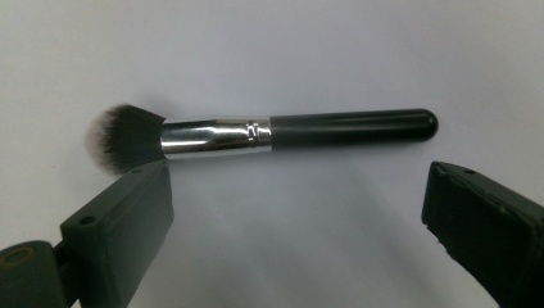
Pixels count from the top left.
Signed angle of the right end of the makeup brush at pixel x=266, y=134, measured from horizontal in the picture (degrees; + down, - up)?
-3
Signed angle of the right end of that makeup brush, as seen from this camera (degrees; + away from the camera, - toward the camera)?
-1
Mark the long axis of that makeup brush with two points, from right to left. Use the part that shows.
x=436, y=125 and x=93, y=143
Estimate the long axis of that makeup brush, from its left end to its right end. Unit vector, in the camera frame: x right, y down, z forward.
[1.00, -0.05, 0.00]
